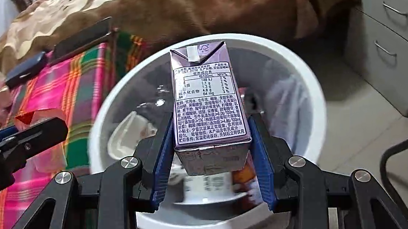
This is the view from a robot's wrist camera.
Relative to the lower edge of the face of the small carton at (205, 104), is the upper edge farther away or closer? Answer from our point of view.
farther away
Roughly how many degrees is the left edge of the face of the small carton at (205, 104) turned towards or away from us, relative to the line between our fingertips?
5° away from us
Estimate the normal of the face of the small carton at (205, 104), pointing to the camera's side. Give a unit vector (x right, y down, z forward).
x=-0.10, y=-0.47, z=-0.87
